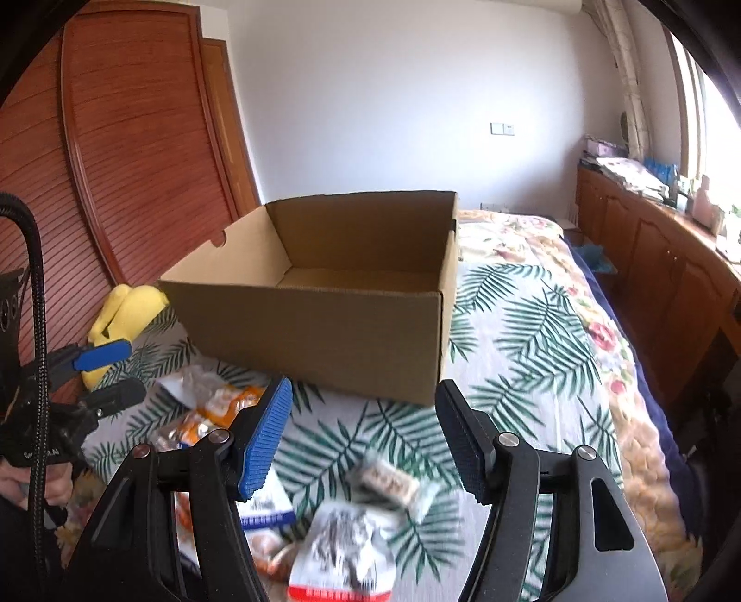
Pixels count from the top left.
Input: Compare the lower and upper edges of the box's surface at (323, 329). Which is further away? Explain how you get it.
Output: Normal (right, down, forward): (-0.29, 0.62, -0.73)
Result: The lower edge.
